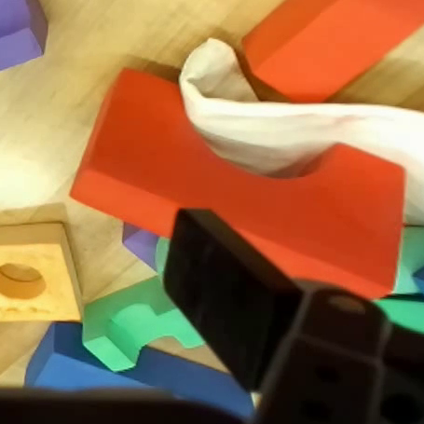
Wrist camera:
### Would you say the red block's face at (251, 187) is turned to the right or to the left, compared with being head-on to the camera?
to the right

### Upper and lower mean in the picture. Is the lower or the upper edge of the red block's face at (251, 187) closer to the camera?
the lower edge

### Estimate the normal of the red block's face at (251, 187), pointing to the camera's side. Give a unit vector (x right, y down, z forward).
x=0.41, y=-0.43, z=-0.81

